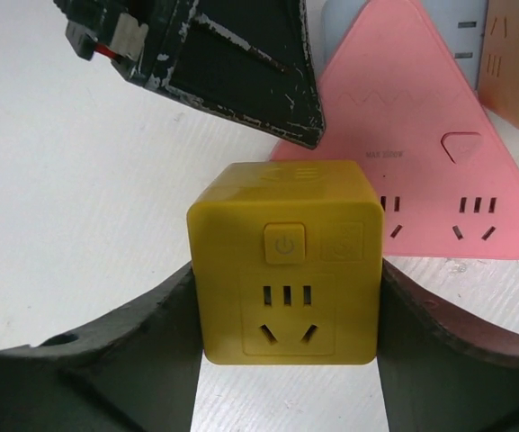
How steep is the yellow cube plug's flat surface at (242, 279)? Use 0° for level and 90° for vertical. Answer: 14 degrees
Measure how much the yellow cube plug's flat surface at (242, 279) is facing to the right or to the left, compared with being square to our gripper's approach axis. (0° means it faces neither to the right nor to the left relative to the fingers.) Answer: 2 degrees left
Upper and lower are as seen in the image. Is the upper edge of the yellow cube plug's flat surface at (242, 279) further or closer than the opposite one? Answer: closer
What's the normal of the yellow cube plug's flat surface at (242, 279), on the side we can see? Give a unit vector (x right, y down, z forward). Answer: (-0.11, 0.34, -0.93)
